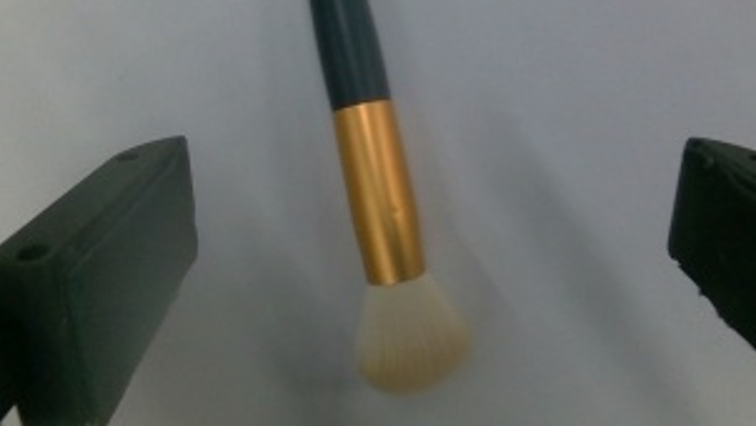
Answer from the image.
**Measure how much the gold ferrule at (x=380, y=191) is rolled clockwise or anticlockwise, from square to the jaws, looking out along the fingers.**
12° anticlockwise

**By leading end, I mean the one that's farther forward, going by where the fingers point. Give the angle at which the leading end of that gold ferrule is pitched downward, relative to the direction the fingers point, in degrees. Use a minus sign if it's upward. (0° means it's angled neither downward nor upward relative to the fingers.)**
-68

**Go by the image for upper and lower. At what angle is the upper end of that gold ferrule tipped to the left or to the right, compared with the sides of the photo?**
11° left

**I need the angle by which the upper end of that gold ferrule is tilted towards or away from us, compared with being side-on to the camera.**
3° towards

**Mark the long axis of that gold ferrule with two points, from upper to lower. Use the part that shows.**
(x=364, y=103) and (x=397, y=282)

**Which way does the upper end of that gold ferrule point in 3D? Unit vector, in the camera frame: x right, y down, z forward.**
[-0.18, -0.98, -0.09]

